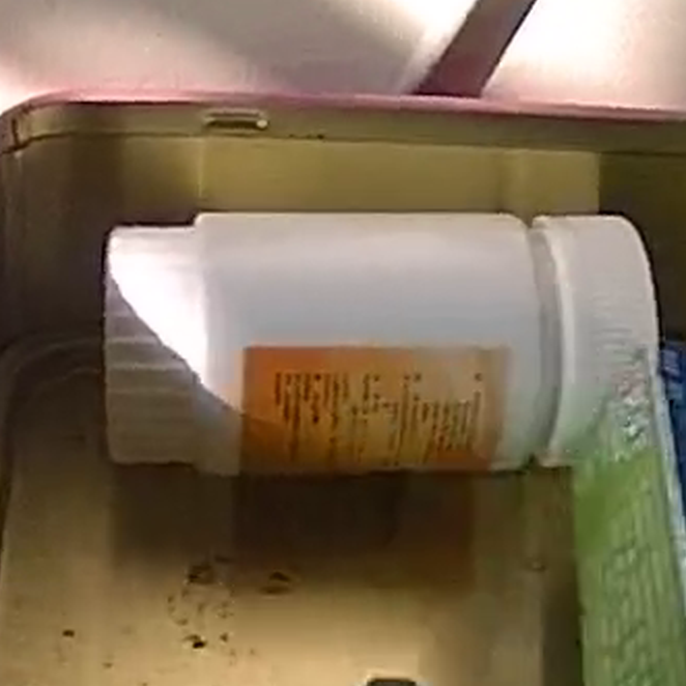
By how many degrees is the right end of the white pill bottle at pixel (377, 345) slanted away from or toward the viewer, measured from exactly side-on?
away by 7°
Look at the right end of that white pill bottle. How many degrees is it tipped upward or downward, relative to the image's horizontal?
up by 4°
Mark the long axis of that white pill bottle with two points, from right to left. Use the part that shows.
(657, 326) and (98, 364)
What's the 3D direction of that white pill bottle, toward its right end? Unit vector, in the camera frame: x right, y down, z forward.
[0.99, -0.07, 0.09]
